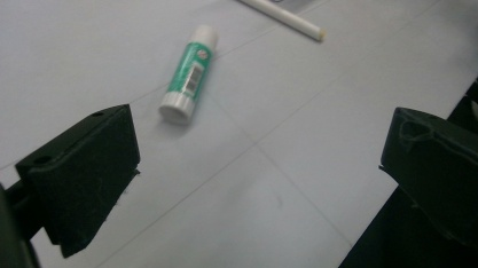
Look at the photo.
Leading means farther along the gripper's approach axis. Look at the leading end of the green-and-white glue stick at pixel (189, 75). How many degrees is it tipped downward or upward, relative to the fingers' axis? up by 44°
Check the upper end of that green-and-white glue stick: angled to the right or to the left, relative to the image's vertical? right
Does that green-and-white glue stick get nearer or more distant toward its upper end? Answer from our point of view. more distant
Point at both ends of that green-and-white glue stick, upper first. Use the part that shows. (209, 26) and (171, 122)
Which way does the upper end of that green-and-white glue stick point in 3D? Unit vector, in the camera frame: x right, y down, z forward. (0.20, -0.86, 0.48)
